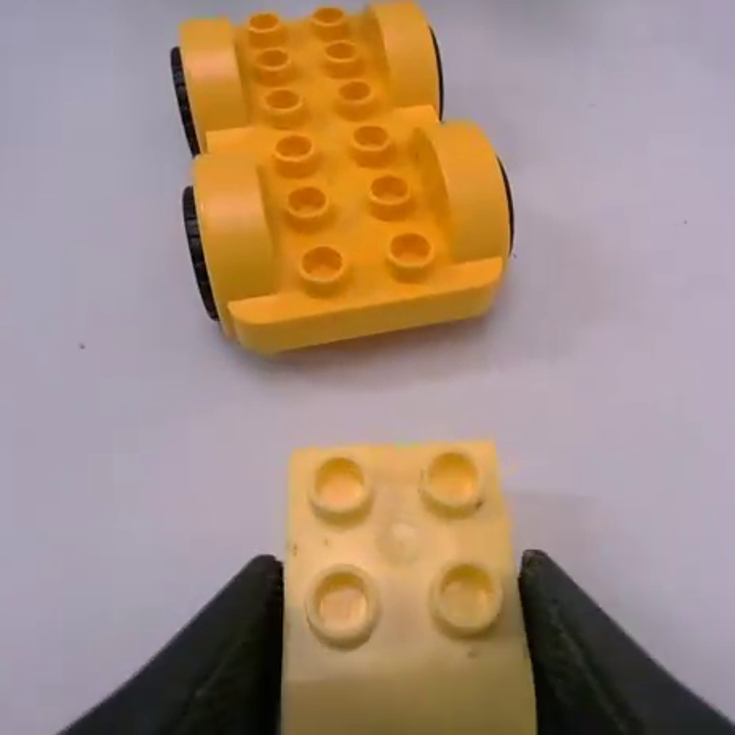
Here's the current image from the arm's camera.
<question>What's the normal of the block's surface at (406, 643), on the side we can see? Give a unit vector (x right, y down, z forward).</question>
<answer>x=-0.01, y=-0.47, z=-0.88</answer>
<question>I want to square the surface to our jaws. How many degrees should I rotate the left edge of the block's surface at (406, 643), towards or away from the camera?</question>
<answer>Turn it away from the camera by 2 degrees.</answer>
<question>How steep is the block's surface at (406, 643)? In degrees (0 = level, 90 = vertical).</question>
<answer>4 degrees.</answer>
